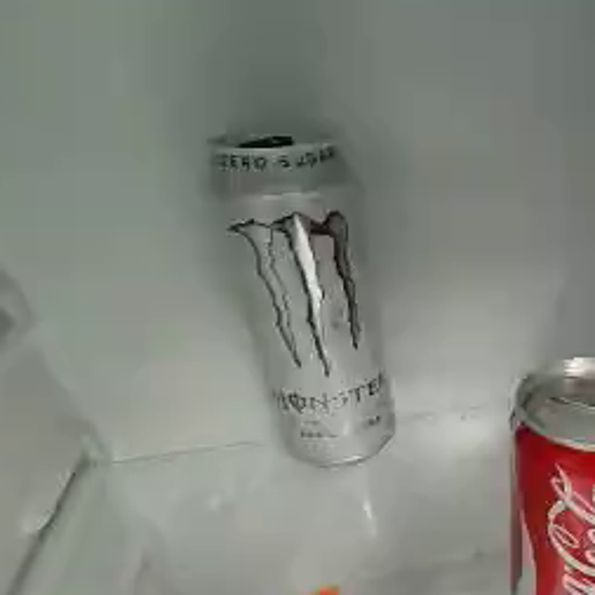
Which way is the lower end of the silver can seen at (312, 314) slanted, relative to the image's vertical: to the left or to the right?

Right

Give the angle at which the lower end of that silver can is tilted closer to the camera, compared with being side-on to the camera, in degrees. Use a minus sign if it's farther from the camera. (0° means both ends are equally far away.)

-25

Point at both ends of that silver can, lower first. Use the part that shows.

(347, 462) and (272, 137)

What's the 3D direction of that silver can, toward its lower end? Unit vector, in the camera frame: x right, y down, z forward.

[0.17, 0.91, 0.37]

